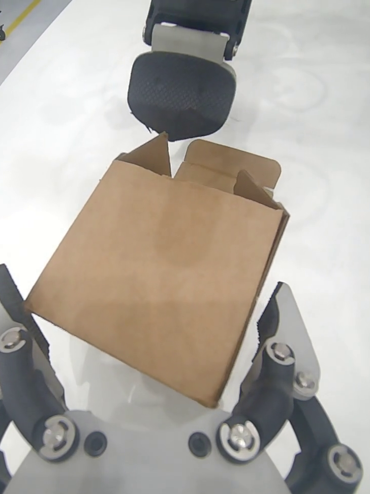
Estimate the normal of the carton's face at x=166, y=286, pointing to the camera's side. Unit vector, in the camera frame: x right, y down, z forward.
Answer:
x=0.08, y=-0.32, z=-0.94
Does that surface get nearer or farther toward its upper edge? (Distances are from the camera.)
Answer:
farther
